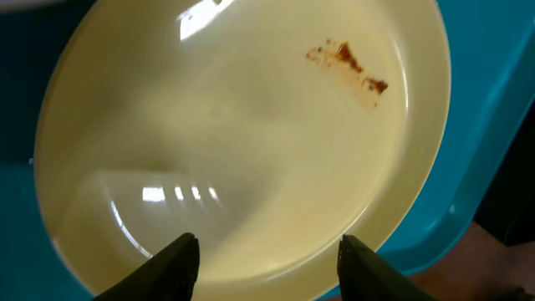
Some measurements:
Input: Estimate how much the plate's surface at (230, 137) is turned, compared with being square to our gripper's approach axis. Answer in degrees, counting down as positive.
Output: -4
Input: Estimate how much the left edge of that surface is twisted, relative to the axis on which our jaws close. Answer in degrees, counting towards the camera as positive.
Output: 24
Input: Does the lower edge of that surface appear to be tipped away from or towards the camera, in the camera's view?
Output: Away
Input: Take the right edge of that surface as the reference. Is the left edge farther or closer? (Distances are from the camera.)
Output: Closer
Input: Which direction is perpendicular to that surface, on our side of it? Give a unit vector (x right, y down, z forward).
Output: x=0.40, y=0.35, z=-0.85
